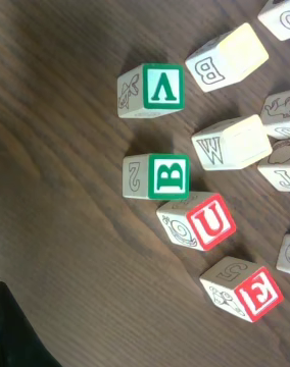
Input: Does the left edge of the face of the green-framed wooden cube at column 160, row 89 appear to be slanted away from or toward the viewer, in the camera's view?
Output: toward
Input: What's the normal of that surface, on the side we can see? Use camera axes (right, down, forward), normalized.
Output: [0.55, 0.01, -0.84]
